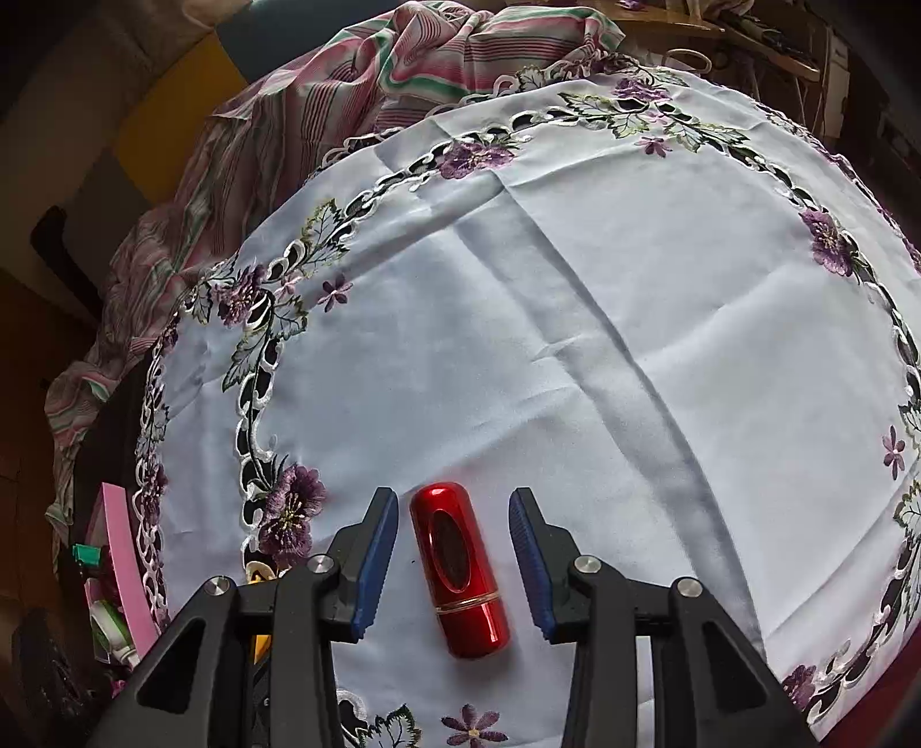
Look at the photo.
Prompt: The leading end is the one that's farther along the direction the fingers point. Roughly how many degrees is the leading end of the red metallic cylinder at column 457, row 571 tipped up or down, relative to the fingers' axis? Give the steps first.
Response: Ends: upper column 433, row 484; lower column 482, row 656
Axis, lower to upper (right, down, forward): [-0.27, -0.80, 0.53]
Fingers: [-0.02, -0.18, 0.98]
Result: 46 degrees up

